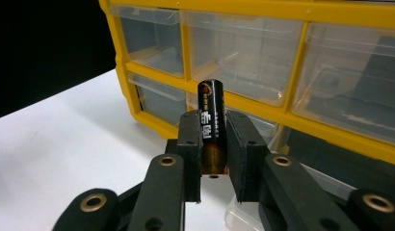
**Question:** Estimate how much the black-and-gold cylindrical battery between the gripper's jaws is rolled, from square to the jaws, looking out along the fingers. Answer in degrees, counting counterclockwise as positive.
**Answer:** 4

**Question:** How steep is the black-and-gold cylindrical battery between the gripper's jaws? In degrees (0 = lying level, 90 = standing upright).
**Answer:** 44°.

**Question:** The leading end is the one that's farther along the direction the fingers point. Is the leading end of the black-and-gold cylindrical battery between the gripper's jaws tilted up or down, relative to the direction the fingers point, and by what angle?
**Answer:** Up by 63°.

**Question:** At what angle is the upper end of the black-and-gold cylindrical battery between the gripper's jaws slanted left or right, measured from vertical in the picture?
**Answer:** Left by 4°.

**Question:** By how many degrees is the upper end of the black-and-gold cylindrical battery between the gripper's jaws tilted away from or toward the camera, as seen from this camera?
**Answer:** Away by 6°.

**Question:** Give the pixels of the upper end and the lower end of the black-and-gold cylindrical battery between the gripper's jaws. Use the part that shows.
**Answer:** (209,80) and (216,174)

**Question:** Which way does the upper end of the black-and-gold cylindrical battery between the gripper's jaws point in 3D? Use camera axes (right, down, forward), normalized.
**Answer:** x=-0.06, y=-0.99, z=0.16

